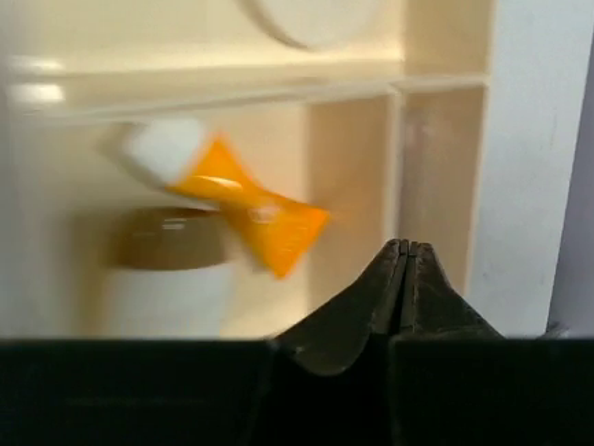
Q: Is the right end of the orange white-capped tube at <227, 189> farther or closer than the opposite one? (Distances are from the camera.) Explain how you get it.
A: Ends: right <305, 252>; left <142, 120>
Axis, left to right (right, down, forward): x=0.61, y=0.53, z=0.58
Result: farther
